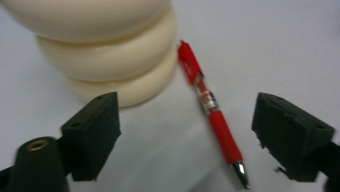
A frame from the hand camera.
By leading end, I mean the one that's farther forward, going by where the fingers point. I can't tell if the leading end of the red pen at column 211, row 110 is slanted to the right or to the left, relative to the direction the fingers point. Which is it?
Left.
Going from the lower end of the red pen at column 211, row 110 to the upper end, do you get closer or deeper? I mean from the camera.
Deeper.
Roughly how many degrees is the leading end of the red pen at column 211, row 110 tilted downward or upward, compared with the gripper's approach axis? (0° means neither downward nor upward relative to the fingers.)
37 degrees up.
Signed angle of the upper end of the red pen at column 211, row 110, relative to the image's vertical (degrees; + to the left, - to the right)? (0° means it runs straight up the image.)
26
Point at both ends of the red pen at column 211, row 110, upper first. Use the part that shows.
column 178, row 42 and column 248, row 187
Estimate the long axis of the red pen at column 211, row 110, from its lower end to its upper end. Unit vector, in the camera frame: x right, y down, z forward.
[-0.27, -0.78, 0.56]
